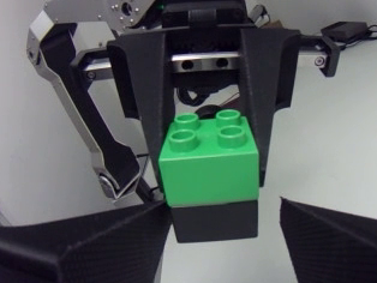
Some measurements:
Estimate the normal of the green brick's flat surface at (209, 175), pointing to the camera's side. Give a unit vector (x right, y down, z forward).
x=-0.07, y=0.47, z=-0.88
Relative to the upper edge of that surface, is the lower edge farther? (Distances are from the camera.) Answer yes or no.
Yes
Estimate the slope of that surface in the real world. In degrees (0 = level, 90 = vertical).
87°
